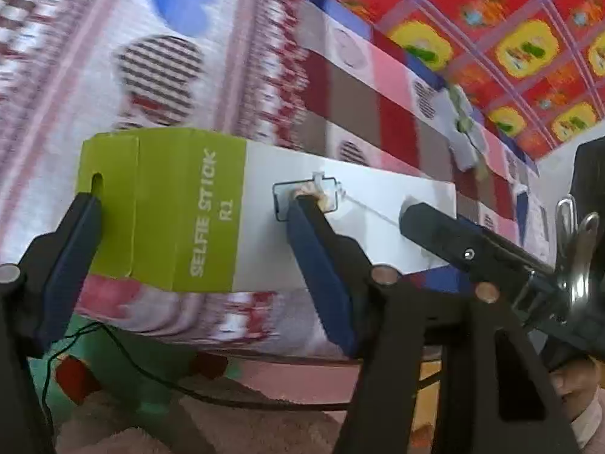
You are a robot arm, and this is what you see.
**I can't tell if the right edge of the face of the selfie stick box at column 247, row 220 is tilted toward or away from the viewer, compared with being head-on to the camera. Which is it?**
away

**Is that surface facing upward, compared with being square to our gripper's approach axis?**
yes

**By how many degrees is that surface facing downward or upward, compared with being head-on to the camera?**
1° down

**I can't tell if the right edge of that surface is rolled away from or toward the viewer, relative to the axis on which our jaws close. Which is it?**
away

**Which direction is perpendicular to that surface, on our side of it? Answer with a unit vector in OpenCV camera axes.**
x=0.71, y=0.01, z=-0.70

